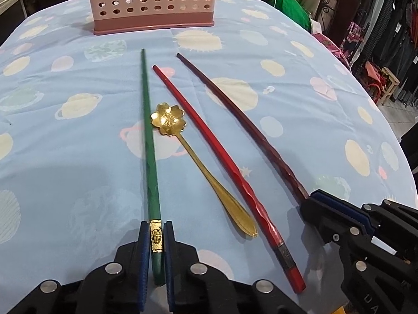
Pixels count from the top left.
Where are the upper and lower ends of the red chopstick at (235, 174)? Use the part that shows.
(153, 66) and (301, 292)

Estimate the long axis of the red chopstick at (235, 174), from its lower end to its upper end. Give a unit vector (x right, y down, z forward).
[-0.52, -0.77, 0.38]

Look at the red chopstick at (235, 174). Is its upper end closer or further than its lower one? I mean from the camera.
further

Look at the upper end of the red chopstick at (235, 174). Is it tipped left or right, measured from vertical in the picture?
left

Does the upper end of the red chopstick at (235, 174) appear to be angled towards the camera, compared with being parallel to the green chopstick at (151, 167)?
yes

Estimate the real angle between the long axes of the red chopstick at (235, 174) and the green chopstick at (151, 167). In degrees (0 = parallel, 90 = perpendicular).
20°

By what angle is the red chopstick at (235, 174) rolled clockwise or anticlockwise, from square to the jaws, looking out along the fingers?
33° anticlockwise

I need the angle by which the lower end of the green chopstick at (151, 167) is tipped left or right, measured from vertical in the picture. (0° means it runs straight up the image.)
4° right

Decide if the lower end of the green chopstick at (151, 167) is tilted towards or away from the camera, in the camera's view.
towards

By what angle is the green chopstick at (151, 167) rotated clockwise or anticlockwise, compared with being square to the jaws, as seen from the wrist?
6° anticlockwise

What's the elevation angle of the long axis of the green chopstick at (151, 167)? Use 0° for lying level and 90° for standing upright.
1°

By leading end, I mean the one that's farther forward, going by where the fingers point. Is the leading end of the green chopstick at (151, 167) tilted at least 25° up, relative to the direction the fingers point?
yes

